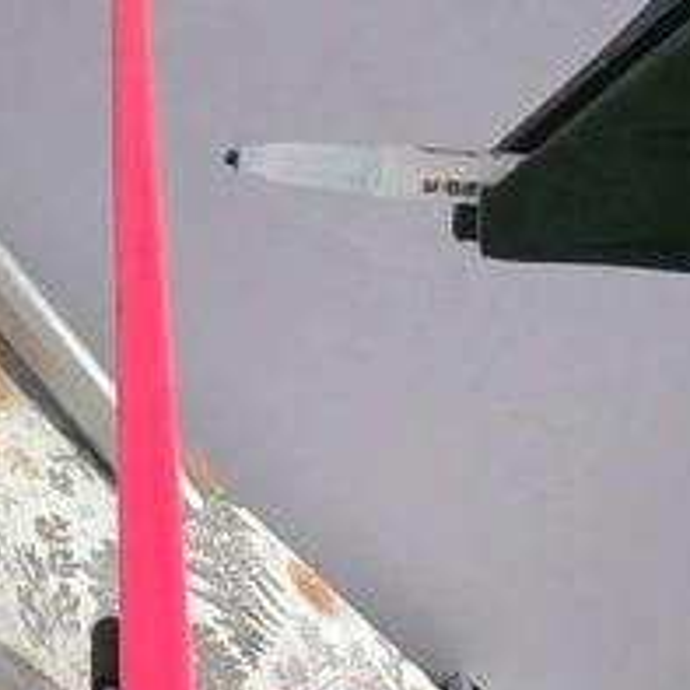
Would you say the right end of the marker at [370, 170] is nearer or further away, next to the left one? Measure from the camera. Further away
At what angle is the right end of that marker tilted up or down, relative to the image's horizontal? Down by 4 degrees
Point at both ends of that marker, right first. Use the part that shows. [517, 181] and [225, 160]
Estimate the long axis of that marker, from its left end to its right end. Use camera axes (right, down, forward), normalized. [0.98, 0.07, 0.18]
